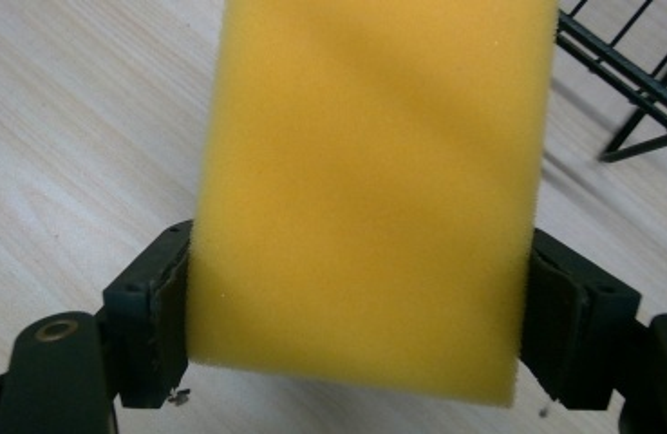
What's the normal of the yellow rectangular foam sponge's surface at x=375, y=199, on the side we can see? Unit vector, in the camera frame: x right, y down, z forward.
(0.01, 0.01, -1.00)
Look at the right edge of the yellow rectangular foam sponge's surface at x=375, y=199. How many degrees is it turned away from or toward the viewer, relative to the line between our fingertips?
3 deg toward.
